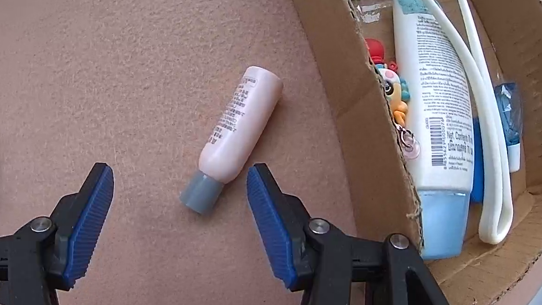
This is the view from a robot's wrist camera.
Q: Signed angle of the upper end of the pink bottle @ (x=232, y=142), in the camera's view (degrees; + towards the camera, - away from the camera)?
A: 0
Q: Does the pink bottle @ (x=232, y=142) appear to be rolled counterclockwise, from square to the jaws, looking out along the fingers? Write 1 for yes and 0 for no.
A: 0
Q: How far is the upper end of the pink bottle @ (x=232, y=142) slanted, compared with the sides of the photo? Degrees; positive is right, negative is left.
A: 30
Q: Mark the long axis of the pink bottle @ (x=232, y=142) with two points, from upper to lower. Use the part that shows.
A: (x=271, y=72) and (x=190, y=210)
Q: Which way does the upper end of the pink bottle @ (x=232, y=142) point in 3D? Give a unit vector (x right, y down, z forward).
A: x=0.49, y=-0.87, z=0.03
